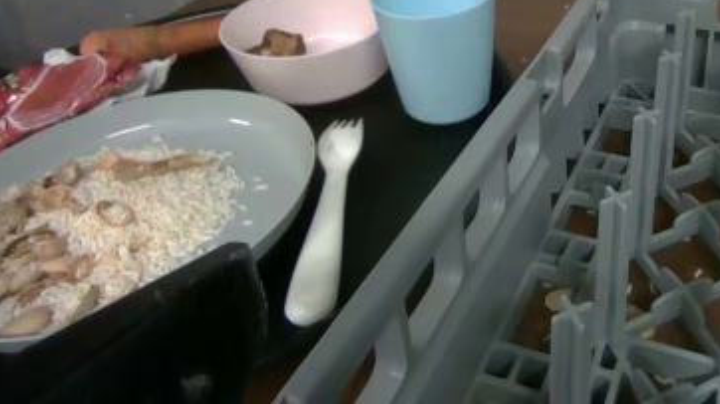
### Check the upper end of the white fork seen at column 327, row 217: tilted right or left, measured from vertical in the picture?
right

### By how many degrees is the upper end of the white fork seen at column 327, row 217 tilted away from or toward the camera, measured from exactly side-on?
away by 46°

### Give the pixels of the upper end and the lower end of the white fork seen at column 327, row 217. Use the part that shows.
column 344, row 117 and column 309, row 325

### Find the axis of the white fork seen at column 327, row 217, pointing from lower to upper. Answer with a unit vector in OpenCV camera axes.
[0.06, -0.69, 0.73]

